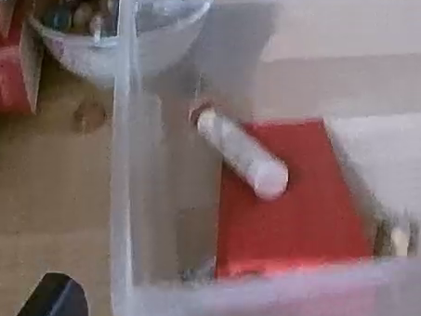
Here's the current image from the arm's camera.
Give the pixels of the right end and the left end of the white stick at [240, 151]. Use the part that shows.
[283, 192] and [196, 108]
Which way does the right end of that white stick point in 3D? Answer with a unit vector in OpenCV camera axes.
x=0.38, y=0.42, z=-0.82
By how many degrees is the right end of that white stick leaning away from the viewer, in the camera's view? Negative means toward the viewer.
-55
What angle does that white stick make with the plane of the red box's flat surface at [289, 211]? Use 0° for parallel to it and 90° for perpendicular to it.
1 degree
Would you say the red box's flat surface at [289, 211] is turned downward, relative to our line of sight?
No
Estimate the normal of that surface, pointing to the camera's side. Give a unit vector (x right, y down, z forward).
x=-0.02, y=-0.89, z=-0.45
